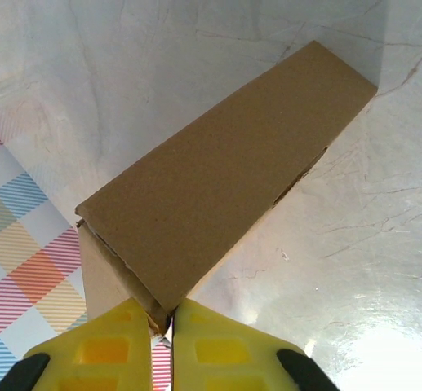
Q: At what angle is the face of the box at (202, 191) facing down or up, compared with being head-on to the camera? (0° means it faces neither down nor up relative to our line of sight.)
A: up by 31 degrees
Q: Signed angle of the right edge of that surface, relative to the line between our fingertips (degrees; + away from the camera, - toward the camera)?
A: 4
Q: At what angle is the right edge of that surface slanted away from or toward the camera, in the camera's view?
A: away by 12 degrees
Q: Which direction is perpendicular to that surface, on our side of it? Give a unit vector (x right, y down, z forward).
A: (0.20, -0.50, -0.84)
